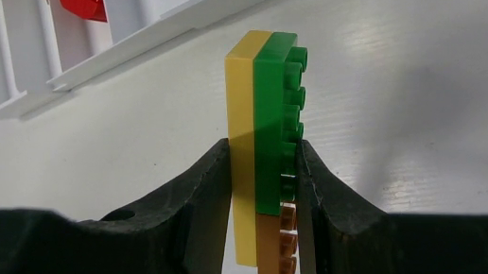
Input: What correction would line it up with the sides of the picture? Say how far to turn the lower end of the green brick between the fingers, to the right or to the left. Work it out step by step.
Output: Ends: lower (274, 214); upper (280, 33)
Result: turn it 2° to the right
